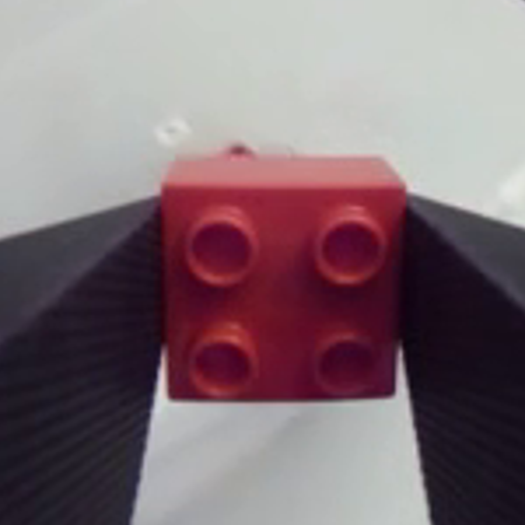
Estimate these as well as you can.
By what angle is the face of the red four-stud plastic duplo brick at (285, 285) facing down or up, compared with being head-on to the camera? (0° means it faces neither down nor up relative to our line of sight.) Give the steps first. Normal (right, down, forward): [-0.01, 0.29, -0.96]
Result: 18 degrees down
